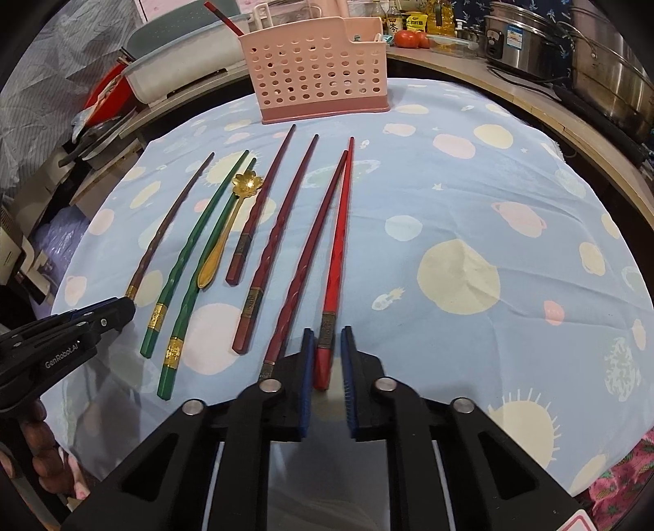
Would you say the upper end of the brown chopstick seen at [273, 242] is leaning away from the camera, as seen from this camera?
yes
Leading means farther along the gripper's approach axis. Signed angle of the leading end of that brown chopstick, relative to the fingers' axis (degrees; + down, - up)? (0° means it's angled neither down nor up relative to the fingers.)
-41
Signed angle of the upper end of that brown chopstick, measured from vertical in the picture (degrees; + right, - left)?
20
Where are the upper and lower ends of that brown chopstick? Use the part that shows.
[317, 134] and [238, 353]
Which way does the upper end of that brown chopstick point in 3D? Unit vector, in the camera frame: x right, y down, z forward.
(0.14, -0.80, 0.58)
